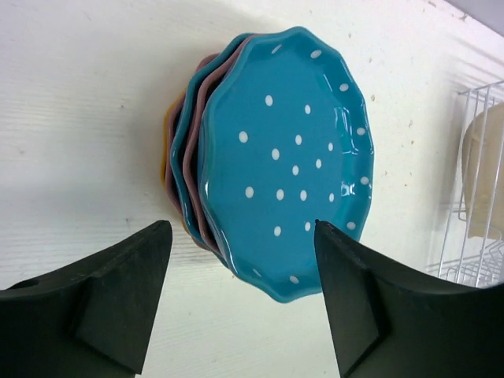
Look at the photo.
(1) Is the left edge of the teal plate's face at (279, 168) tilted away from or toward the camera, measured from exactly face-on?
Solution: Toward
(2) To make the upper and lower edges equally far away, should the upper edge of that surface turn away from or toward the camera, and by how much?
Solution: 0°
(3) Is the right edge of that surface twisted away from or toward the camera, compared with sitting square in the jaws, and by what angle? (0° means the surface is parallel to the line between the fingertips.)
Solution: 42° away
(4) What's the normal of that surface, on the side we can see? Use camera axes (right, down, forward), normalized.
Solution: x=0.66, y=0.05, z=-0.75
